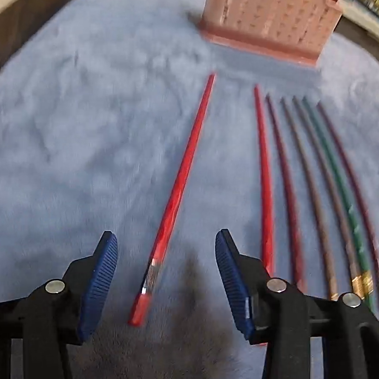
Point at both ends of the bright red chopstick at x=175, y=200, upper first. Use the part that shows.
x=213, y=73 and x=133, y=326
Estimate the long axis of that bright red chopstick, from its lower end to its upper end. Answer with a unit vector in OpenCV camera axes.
[0.23, -0.82, 0.52]
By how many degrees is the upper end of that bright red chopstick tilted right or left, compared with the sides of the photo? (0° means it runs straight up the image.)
17° right
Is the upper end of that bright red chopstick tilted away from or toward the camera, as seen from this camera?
away
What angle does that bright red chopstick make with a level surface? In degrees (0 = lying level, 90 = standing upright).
0°
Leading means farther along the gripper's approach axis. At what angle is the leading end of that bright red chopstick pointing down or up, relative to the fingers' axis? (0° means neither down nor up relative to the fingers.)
39° up
